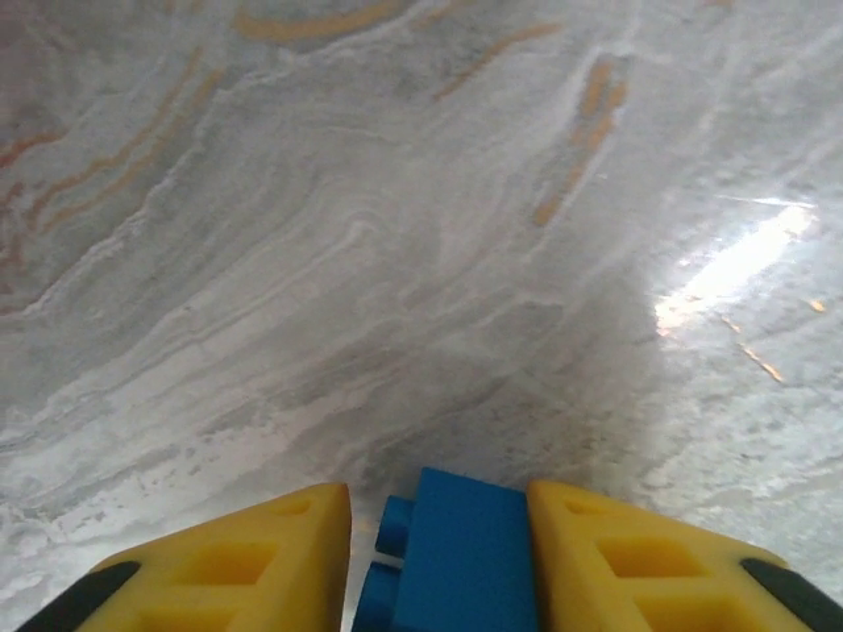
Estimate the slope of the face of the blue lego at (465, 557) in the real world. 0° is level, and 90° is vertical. 85°
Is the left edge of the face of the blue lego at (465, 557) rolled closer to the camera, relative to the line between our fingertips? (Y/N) Y
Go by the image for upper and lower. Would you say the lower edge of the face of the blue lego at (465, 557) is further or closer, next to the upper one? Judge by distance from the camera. Closer
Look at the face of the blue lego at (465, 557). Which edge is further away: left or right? Right
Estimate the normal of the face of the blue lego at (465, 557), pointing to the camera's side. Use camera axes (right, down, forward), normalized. (0.15, -0.88, -0.45)
